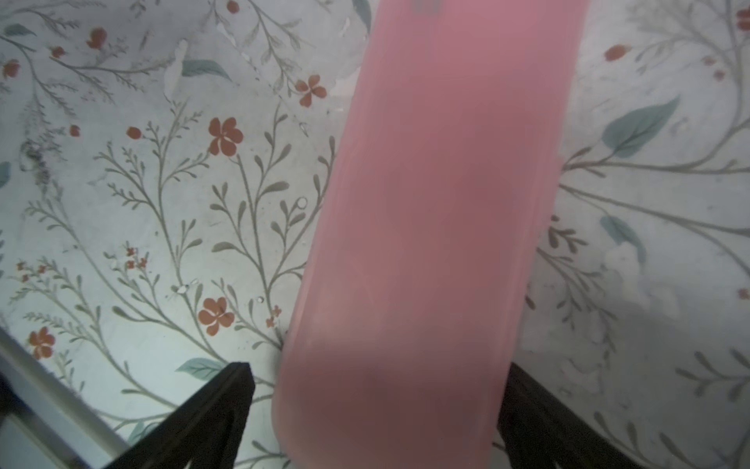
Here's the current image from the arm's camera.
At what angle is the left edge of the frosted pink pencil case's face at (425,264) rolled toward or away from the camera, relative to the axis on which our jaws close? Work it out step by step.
Normal (right, down, forward): (-0.11, -0.11, -0.99)
Line between the fingertips: (1.00, 0.01, 0.01)
Result: away by 7°
